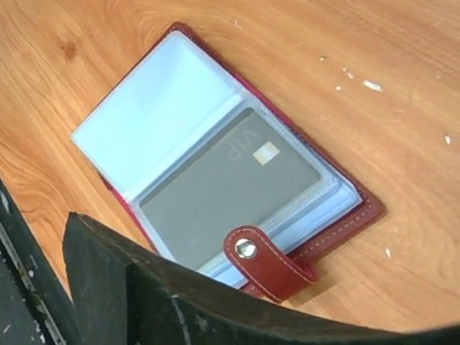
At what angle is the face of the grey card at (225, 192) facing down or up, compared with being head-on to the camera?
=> 9° up
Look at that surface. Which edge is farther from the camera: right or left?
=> Left
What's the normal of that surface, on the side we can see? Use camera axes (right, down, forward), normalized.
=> [-0.41, -0.17, -0.90]
